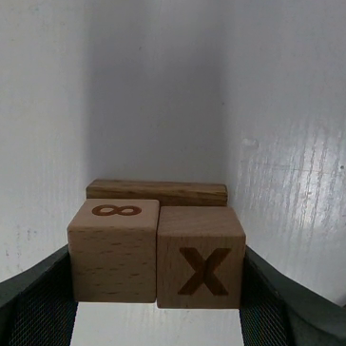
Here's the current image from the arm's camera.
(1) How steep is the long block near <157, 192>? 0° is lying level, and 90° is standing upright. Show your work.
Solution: Ends: left <86, 187>; right <228, 196>
Axis, right to left (right, down, forward): [-0.99, -0.06, 0.08]
Up: [-0.09, 0.25, -0.96]
Result: 0 degrees
